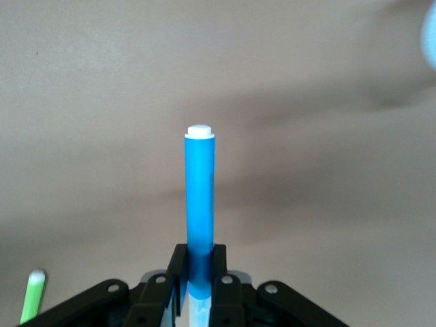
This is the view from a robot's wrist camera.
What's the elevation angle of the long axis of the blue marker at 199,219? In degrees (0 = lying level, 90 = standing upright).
2 degrees.

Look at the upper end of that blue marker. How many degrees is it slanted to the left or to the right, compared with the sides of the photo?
Left by 1 degree.

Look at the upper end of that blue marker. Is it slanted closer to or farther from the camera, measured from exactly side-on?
Closer.

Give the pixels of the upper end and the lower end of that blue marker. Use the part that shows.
198,124 and 201,326

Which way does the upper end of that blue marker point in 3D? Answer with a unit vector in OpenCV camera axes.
(0.00, -0.96, -0.28)

